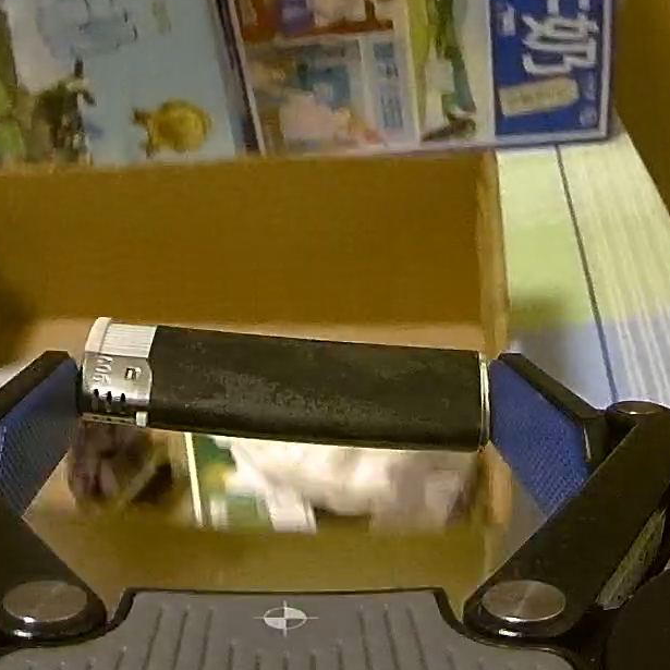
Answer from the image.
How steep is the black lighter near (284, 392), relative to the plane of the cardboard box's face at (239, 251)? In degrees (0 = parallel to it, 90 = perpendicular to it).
4°
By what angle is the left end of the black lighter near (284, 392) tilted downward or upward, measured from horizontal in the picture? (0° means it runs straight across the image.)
upward by 5°
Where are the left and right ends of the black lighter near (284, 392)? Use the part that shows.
(79, 368) and (491, 406)
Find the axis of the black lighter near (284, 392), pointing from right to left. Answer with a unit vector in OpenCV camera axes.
[-1.00, -0.08, -0.03]
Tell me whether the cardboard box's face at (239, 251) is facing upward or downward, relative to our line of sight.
downward
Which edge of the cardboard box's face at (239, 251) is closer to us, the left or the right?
the right edge
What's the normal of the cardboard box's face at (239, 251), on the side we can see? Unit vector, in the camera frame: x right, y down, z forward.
[-0.12, 0.75, -0.65]
